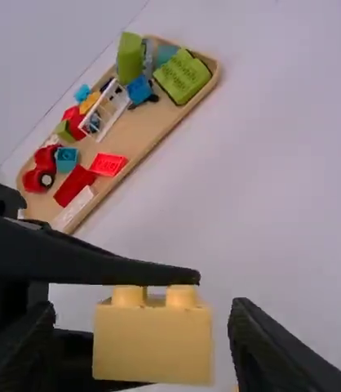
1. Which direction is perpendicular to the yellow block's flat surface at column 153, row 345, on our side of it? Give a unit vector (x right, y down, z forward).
x=-0.02, y=-0.21, z=-0.98
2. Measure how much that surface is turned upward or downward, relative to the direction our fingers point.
38 degrees upward
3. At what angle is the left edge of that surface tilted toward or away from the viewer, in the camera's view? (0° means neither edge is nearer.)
4 degrees away from the viewer
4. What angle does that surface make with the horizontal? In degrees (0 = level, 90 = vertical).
37 degrees
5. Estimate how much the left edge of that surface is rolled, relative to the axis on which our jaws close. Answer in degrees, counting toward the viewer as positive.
-5
